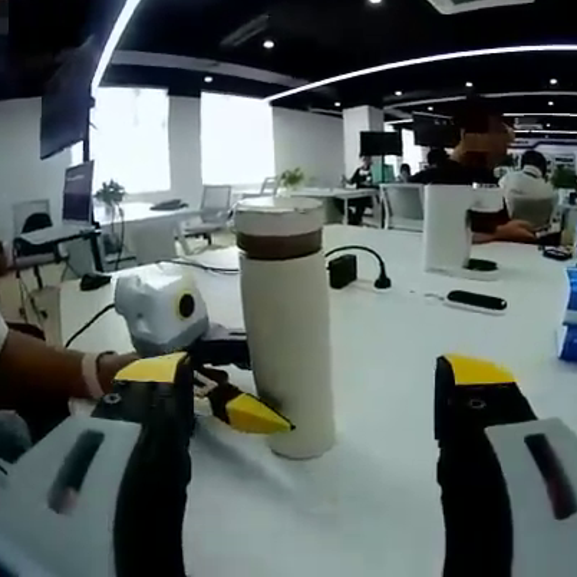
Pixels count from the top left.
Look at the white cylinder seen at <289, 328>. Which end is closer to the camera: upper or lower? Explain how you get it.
Ends: upper <269, 197>; lower <314, 457>
Axis, lower to upper (right, down, forward): [-0.13, -0.91, -0.39]
Result: the upper end

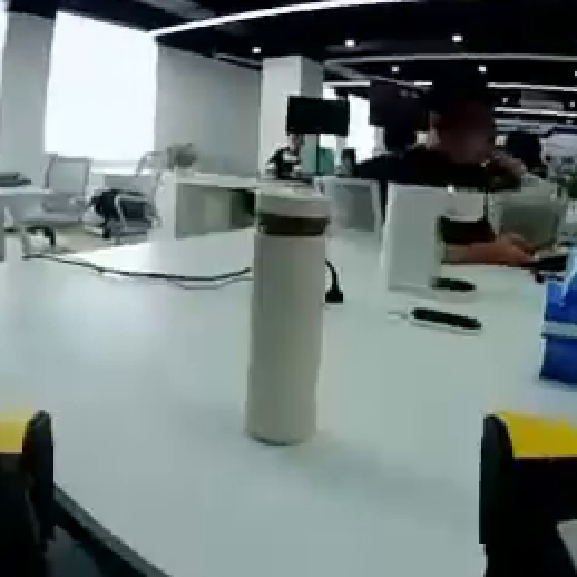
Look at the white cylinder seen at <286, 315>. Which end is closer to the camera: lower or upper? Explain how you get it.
Ends: upper <292, 189>; lower <279, 441>
Axis, lower to upper (right, down, forward): [0.05, -0.95, -0.31]
Result: the upper end

